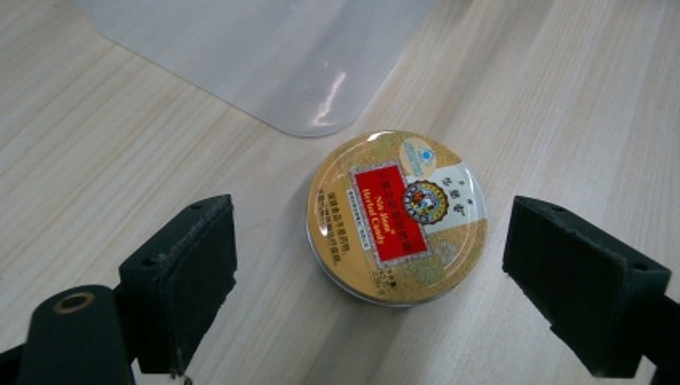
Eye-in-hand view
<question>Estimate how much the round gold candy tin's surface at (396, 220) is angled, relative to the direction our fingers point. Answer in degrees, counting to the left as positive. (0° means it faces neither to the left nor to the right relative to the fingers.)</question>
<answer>-1</answer>
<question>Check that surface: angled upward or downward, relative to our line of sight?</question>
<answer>upward</answer>
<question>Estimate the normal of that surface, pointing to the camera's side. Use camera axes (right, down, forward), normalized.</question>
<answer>x=0.02, y=-0.37, z=-0.93</answer>
